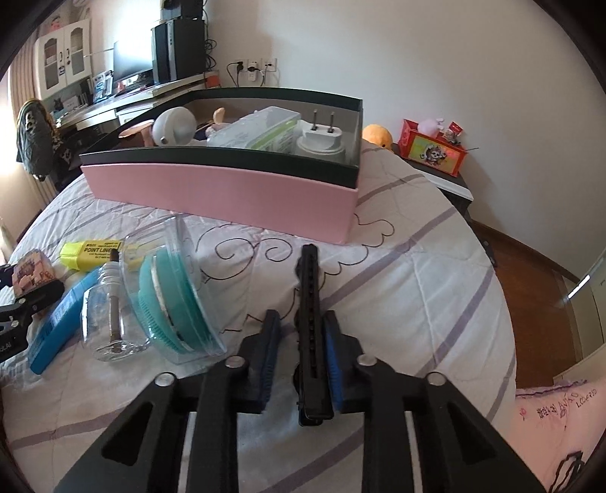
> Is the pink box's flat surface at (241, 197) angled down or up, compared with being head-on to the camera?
down
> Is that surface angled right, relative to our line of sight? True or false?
false
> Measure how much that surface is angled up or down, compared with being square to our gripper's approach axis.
34° down
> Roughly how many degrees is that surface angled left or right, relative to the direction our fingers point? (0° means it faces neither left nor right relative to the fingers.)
17° left
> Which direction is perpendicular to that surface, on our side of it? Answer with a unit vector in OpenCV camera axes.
x=-0.23, y=0.69, z=-0.69
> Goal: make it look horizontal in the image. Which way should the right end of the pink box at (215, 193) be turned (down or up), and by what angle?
turn it 8° up
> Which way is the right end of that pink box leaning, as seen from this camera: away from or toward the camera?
toward
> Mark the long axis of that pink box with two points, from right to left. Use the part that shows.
(352, 220) and (79, 180)
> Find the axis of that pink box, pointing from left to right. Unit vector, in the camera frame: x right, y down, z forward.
x=0.97, y=0.22, z=-0.10
